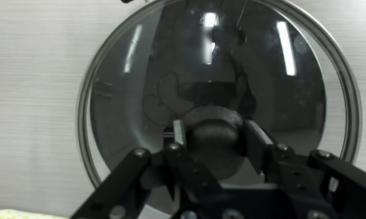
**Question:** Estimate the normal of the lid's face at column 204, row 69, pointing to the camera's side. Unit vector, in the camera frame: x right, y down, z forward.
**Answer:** (-0.04, 0.15, -0.99)

